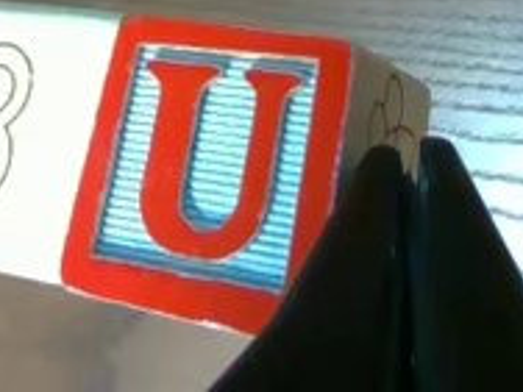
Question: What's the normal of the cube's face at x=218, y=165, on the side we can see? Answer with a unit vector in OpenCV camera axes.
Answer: (-0.41, -0.06, -0.91)

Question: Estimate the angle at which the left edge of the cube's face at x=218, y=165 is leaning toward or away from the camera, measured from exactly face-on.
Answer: Away by 27 degrees

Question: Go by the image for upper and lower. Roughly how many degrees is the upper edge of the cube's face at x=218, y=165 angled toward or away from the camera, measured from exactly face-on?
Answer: Away by 6 degrees

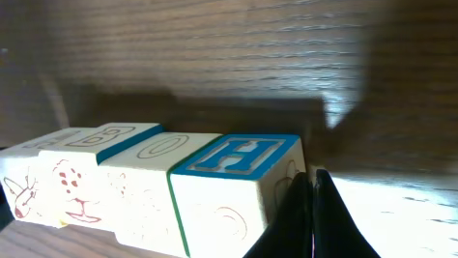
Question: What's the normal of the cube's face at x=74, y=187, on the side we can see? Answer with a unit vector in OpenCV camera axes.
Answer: (-0.54, 0.35, -0.76)

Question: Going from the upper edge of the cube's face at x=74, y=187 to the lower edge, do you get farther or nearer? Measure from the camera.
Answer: Farther

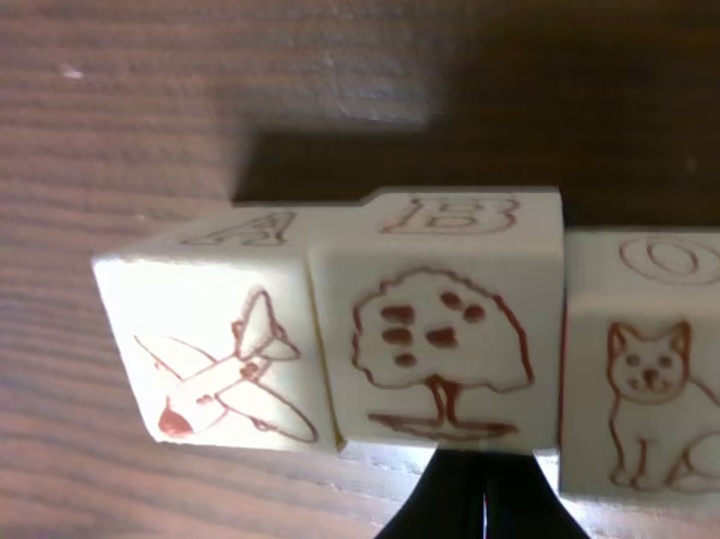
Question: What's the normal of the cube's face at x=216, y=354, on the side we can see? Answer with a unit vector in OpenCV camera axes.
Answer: (-0.32, 0.35, -0.88)

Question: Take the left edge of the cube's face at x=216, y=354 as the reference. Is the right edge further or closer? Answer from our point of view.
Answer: Closer

